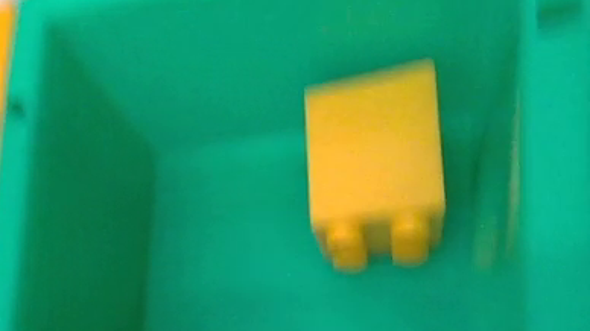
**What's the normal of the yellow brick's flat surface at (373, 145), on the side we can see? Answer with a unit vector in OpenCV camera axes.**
(-0.17, -0.39, -0.90)

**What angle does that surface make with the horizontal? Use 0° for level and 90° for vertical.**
2°.

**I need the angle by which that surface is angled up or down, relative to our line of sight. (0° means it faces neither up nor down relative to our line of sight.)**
Up by 25°.

